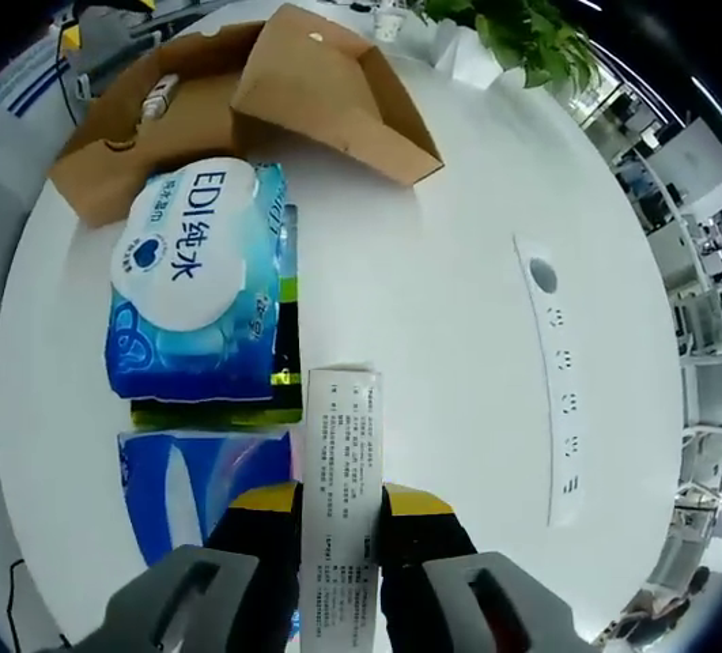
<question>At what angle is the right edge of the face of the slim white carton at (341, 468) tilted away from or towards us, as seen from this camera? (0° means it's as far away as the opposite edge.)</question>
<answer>away by 5 deg</answer>
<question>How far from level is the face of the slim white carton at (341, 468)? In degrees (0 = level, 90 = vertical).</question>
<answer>10 deg</answer>
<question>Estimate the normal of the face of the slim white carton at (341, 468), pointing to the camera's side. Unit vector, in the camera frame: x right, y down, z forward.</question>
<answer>x=0.14, y=-0.42, z=-0.90</answer>
